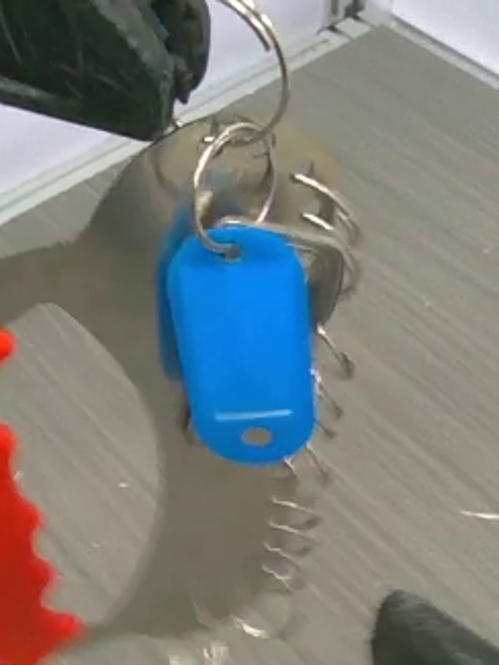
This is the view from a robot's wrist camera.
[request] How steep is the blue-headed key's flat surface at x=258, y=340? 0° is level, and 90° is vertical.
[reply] 67 deg.
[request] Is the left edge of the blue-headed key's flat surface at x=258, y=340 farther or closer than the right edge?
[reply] Closer.
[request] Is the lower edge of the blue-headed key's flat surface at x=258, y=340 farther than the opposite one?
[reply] Yes.
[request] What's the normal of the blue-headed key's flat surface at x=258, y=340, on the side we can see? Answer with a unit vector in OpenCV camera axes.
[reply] (0.41, 0.33, -0.85)
